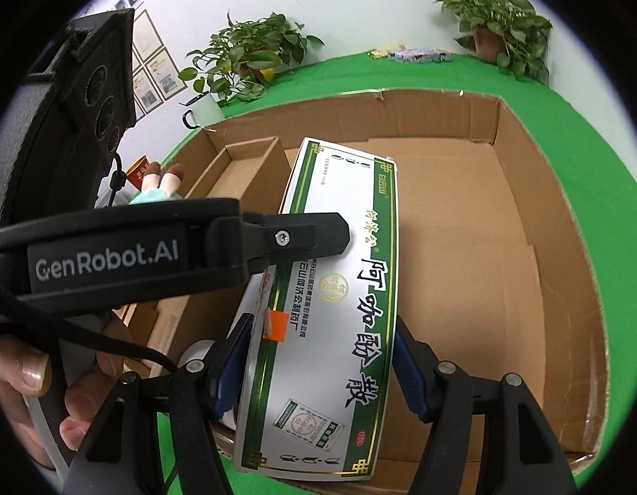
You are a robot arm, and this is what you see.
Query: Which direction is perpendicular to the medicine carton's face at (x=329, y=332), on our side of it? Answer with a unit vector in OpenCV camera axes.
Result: (0.17, -0.44, -0.88)
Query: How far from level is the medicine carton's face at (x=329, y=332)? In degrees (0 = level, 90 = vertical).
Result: 28 degrees
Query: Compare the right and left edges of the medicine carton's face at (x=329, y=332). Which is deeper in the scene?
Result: Right
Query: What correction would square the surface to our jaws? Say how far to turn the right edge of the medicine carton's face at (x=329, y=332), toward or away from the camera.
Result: Turn it toward the camera by 10 degrees
